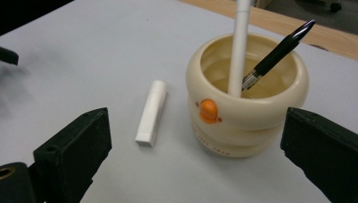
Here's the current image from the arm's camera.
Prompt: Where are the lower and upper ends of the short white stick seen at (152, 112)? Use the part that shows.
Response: (143, 145) and (160, 80)

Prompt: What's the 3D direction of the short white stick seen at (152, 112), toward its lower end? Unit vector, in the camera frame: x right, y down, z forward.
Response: (-0.16, 0.84, -0.52)

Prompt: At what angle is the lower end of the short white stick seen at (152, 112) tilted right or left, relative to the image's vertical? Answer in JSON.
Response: {"direction": "left", "degrees": 15}

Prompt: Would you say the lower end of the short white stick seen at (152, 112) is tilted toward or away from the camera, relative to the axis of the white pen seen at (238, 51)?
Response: toward

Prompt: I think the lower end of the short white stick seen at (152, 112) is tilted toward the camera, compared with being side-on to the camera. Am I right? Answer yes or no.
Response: yes

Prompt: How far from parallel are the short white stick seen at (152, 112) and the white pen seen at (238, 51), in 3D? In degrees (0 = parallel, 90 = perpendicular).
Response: 33°

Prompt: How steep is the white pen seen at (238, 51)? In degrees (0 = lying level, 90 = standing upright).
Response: 36°

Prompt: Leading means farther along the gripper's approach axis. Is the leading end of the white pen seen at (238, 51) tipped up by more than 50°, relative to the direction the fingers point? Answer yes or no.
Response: yes

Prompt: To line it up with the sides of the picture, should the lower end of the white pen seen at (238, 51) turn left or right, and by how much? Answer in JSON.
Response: {"turn": "right", "degrees": 5}

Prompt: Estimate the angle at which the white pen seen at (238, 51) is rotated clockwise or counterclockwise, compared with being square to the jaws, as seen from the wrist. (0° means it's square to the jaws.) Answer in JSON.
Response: {"direction": "clockwise", "degrees": 5}

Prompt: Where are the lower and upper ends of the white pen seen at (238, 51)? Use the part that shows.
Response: (234, 97) and (243, 0)

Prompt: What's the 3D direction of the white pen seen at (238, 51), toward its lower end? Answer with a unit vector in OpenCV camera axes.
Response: (-0.08, 1.00, 0.02)

